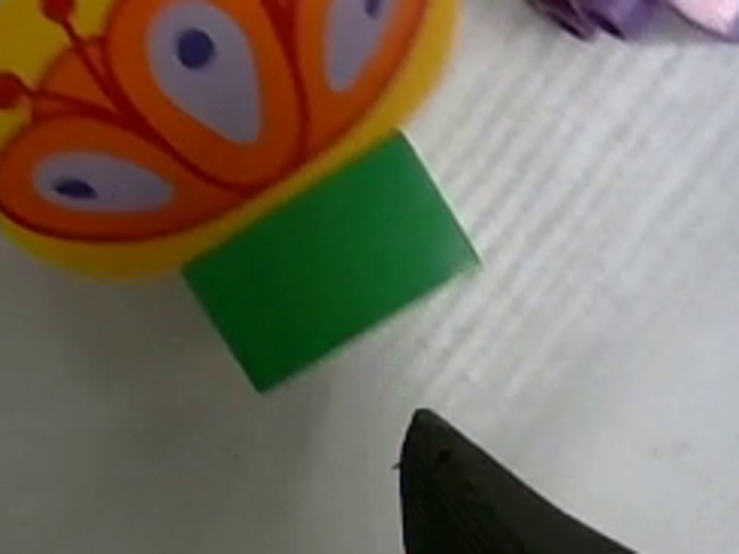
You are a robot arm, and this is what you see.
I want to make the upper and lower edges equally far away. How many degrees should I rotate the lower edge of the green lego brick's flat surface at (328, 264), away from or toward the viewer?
turn it 10° toward the viewer

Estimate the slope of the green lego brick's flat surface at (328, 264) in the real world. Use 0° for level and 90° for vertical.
0°

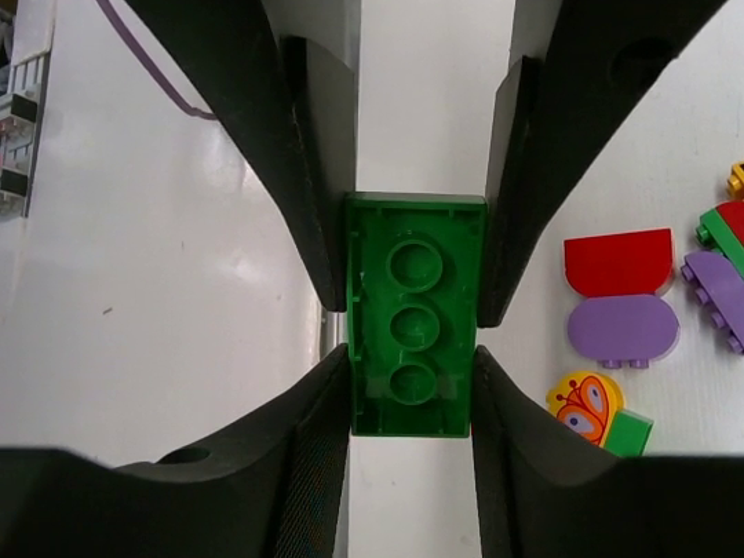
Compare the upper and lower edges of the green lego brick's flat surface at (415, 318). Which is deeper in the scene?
the lower edge

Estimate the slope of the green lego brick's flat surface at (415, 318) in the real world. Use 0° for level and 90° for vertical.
40°

